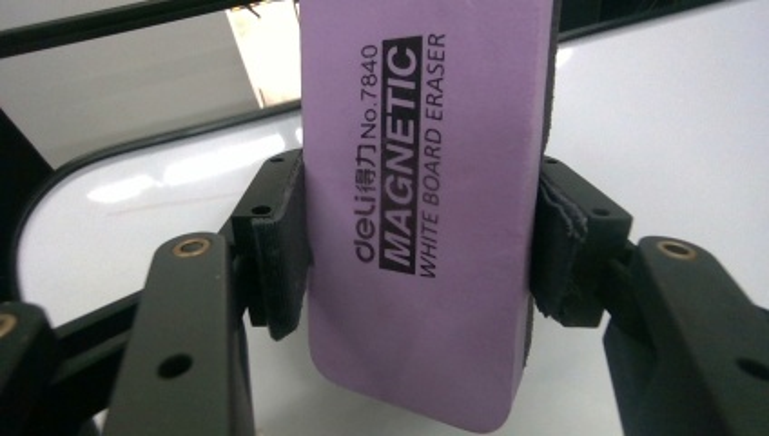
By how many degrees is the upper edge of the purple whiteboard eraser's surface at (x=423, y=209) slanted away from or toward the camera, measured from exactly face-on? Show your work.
Normal (right, down, forward): [-0.39, 0.22, -0.89]
Result: toward by 12°
